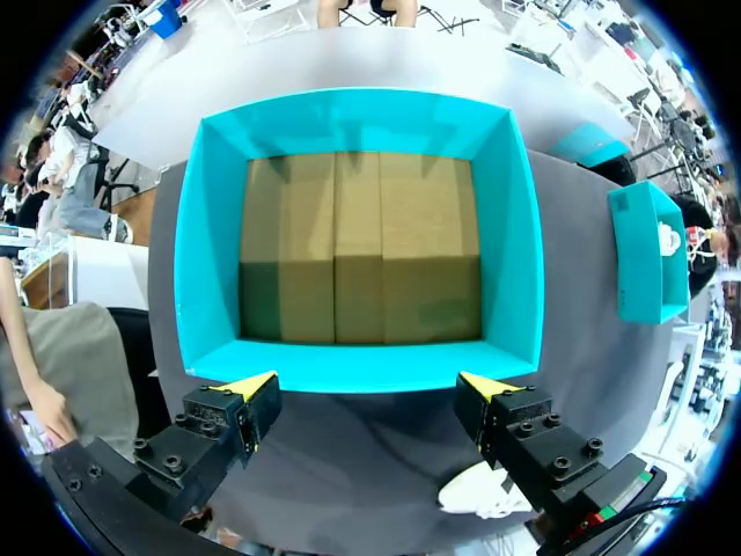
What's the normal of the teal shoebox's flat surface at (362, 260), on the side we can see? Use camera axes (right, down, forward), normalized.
[0.02, -0.02, -1.00]
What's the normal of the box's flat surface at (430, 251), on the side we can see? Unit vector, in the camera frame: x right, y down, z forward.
[0.01, -0.02, -1.00]
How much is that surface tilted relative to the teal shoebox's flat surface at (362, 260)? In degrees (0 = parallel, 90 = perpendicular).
0 degrees
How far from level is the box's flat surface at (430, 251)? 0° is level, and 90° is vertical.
1 degree
